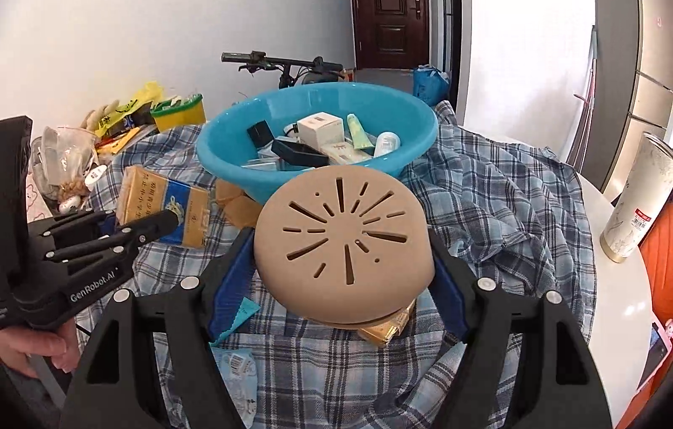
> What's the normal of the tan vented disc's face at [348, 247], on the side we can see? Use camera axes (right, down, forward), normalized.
x=-0.15, y=-0.59, z=-0.80
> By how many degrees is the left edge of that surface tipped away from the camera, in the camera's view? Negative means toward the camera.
7
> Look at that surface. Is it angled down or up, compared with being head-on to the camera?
Up.
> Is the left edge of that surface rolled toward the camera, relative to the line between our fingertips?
No.
